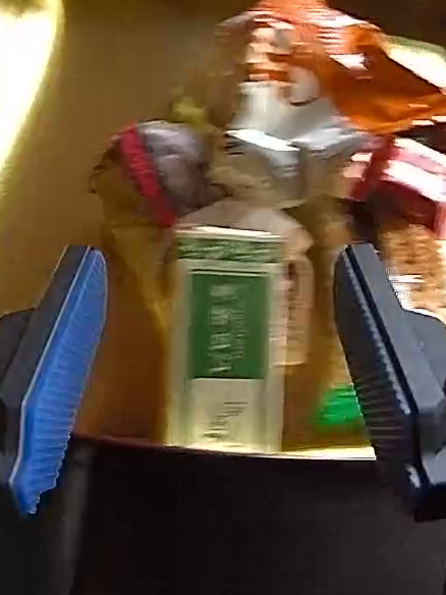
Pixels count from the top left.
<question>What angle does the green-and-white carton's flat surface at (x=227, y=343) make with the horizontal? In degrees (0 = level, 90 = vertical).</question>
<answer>15°</answer>
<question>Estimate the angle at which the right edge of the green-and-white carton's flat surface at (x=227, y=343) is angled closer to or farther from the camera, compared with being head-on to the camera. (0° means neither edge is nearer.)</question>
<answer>0°</answer>
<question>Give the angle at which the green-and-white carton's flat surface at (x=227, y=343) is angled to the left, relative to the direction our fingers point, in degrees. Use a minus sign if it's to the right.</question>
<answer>3</answer>
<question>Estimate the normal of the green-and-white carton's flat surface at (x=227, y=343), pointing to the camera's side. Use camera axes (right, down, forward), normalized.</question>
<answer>[-0.01, -0.19, -0.98]</answer>
